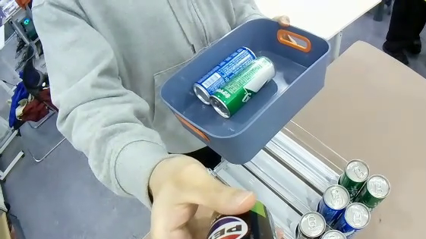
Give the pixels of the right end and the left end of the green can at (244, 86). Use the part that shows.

(271, 61) and (217, 111)

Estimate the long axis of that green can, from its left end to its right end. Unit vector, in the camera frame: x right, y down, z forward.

x=0.68, y=-0.68, z=0.28

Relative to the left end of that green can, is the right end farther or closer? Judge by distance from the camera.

Farther.

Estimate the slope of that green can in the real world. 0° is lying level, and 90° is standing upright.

2 degrees.

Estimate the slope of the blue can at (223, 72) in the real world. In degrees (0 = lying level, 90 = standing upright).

0 degrees.

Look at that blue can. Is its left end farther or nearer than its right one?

Nearer.

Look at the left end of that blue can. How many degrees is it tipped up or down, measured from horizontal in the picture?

Down by 38 degrees.

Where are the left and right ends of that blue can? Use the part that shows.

(195, 95) and (251, 51)

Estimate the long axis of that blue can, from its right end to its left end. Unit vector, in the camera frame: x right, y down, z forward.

x=-0.72, y=0.64, z=-0.28

